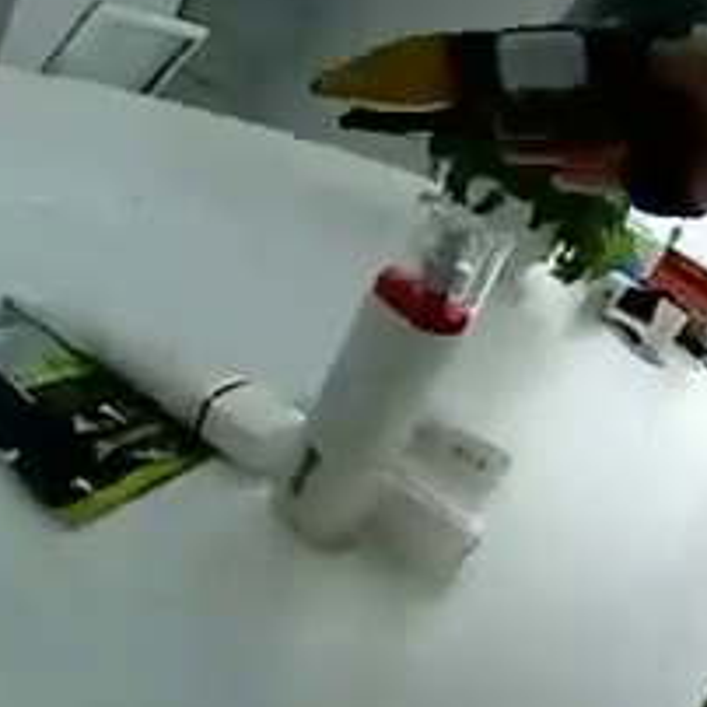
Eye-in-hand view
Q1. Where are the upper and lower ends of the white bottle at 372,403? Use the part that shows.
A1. 439,265 and 302,538

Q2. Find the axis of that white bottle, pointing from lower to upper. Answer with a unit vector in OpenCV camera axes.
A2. [0.40, -0.85, -0.34]

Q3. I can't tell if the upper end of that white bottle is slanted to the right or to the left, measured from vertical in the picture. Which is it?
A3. right

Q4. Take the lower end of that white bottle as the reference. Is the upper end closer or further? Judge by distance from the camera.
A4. closer

